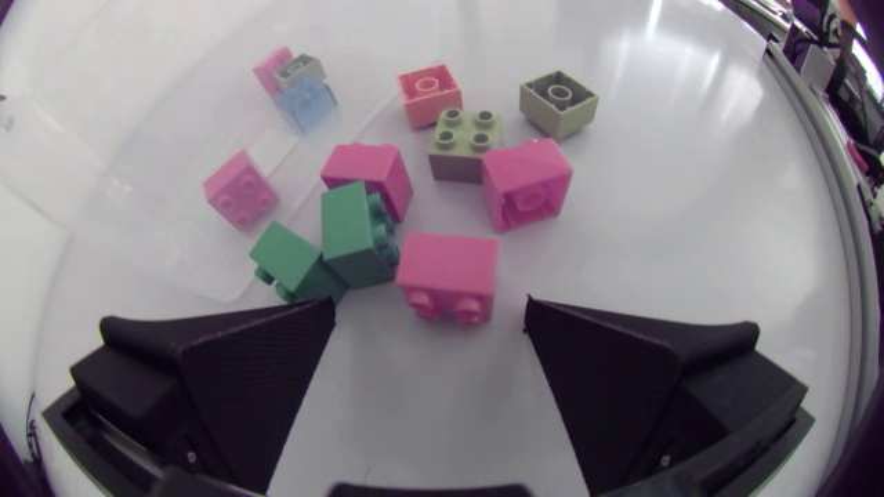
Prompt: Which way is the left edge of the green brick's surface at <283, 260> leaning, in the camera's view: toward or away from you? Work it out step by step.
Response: Normal (right, down, forward): (-0.12, -0.44, -0.89)
Result: away from me

